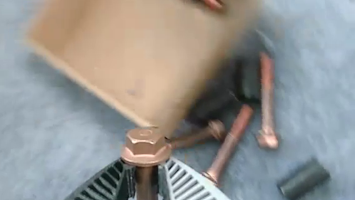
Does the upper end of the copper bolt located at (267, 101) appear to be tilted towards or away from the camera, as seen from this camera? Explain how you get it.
Ends: upper (266, 52); lower (268, 148)
Axis, lower to upper (right, down, forward): x=0.06, y=-0.95, z=0.31
Result: Away from the camera.

